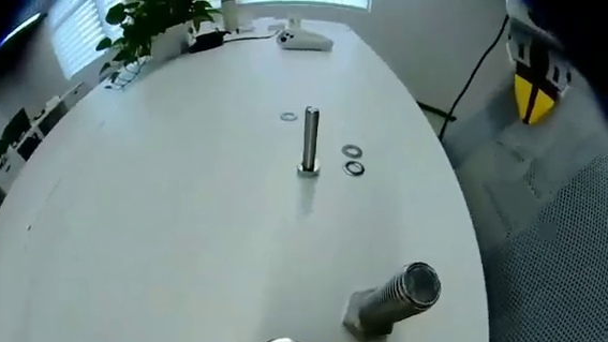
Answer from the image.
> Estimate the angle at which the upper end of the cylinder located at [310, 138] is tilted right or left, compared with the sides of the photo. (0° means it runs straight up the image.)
right by 4 deg
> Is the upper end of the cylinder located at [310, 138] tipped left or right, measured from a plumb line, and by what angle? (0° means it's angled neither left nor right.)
0 deg
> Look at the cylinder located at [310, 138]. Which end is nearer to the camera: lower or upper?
upper
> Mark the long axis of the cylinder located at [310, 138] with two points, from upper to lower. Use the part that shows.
[312, 106] and [308, 171]
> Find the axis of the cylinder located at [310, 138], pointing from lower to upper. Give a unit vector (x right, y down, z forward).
x=0.05, y=-0.74, z=-0.67
